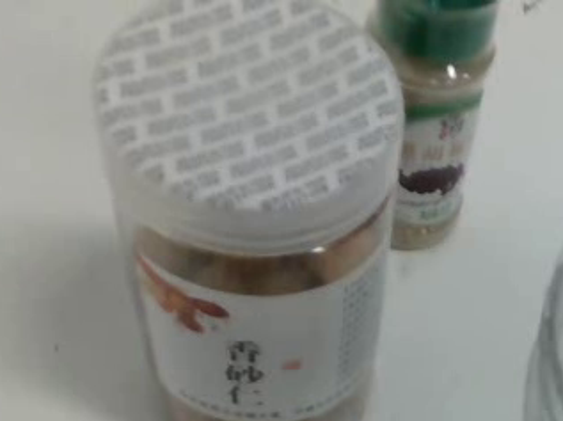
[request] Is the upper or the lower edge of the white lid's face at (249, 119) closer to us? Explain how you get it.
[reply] Normal (right, down, forward): [0.00, -0.61, -0.79]
Result: the lower edge
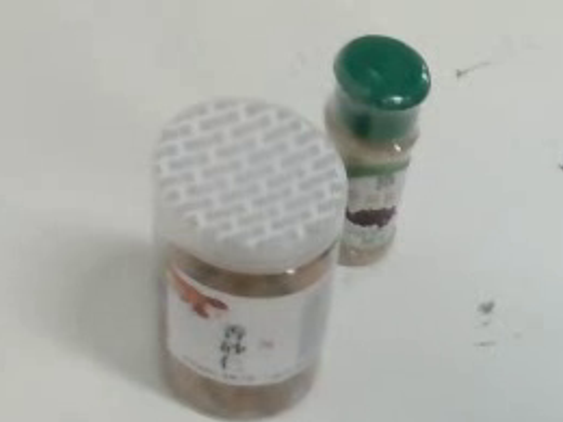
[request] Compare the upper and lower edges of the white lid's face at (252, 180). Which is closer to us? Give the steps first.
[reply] Normal (right, down, forward): [0.09, -0.59, -0.80]
Result: the lower edge
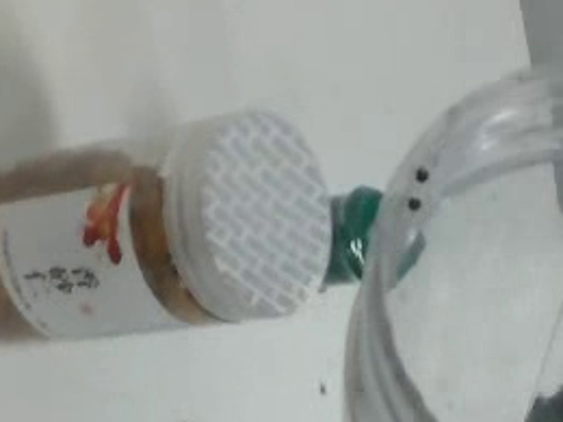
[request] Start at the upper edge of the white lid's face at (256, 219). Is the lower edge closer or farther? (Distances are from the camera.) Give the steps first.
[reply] Normal (right, down, forward): [0.79, -0.13, -0.60]
Result: closer
